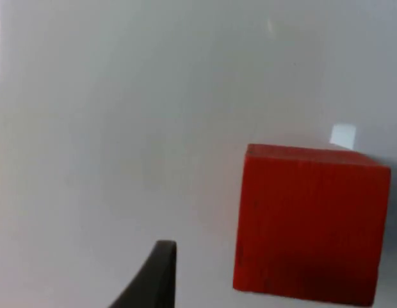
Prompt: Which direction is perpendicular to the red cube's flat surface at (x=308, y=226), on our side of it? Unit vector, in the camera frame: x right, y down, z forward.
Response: x=-0.18, y=0.05, z=-0.98

